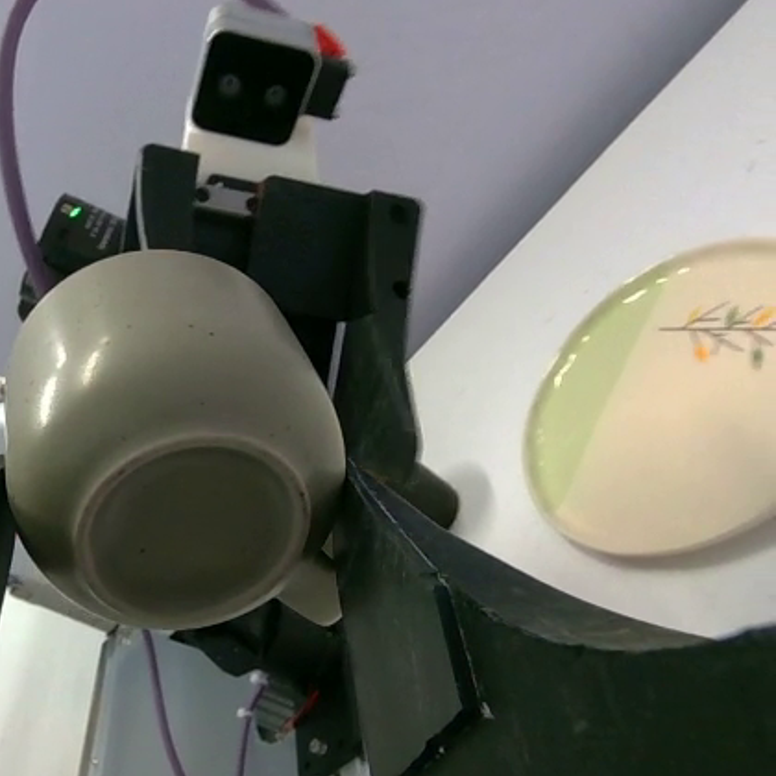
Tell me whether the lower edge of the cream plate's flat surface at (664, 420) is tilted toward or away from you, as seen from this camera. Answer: toward me
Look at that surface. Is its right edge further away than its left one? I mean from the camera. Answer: no
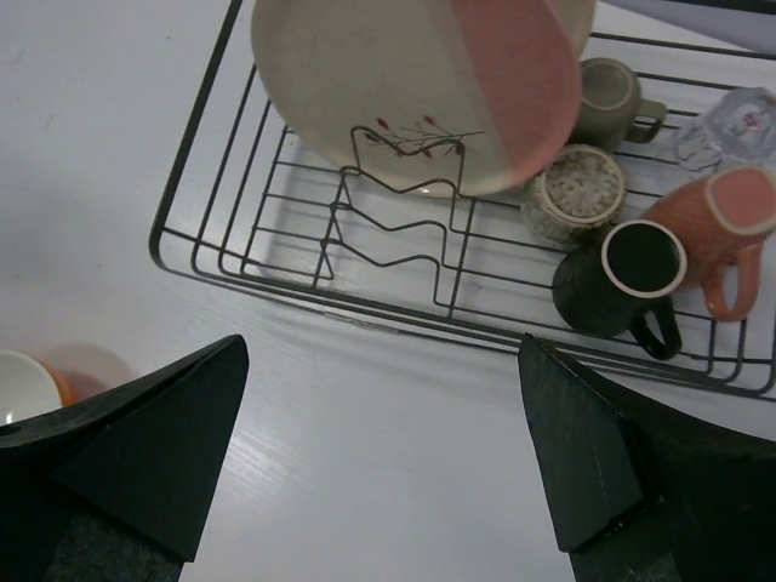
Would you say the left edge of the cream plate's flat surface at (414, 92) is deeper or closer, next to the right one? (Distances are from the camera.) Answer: deeper
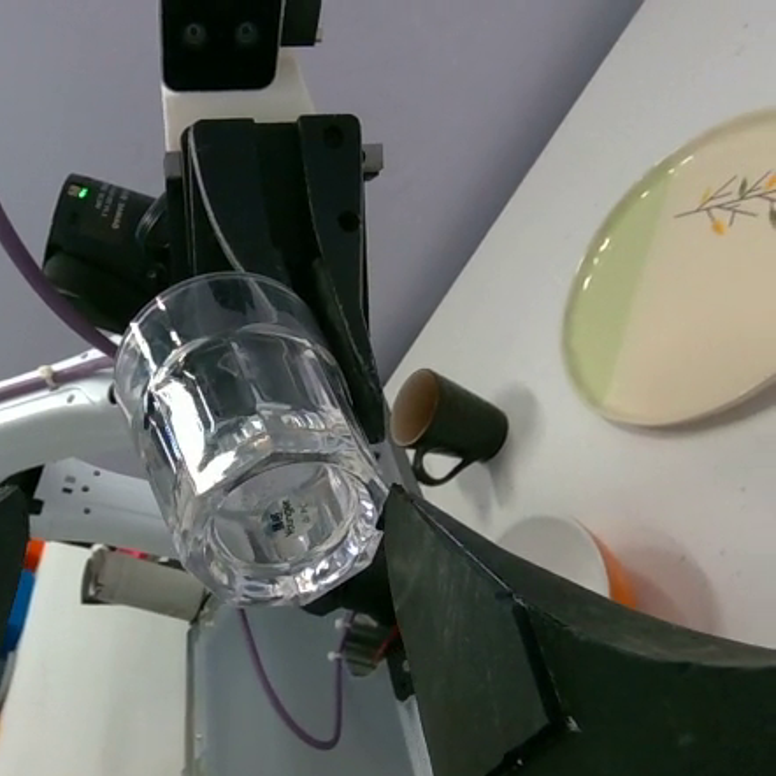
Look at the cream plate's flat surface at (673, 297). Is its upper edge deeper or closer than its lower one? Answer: deeper
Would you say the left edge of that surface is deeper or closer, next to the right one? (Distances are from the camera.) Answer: deeper
